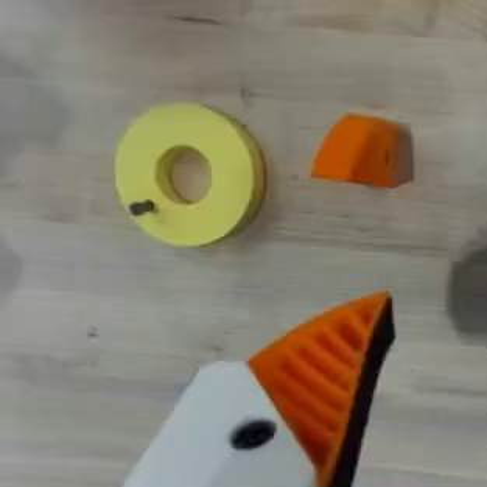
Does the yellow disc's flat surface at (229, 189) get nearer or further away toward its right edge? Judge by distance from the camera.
Nearer
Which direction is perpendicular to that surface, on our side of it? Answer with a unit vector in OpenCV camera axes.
[-0.46, 0.08, -0.89]
